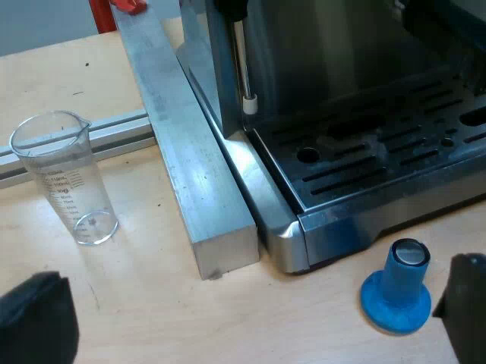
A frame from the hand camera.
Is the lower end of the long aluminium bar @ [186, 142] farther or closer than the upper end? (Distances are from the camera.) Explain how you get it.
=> Ends: lower [237, 269]; upper [128, 0]
Axis, upper to lower (right, down, forward): (0.32, 0.66, -0.68)
Result: Closer
